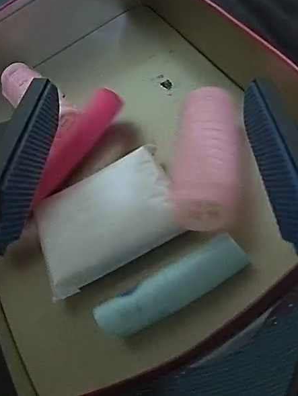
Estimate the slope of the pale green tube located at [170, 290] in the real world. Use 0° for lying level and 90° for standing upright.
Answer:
2 degrees
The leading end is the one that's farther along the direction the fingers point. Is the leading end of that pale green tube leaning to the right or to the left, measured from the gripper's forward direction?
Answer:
right
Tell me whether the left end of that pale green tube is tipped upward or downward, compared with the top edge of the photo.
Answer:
down
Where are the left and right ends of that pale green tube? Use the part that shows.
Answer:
[100, 330] and [237, 243]
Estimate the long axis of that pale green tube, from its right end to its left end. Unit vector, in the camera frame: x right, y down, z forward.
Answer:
[-0.82, 0.58, -0.01]
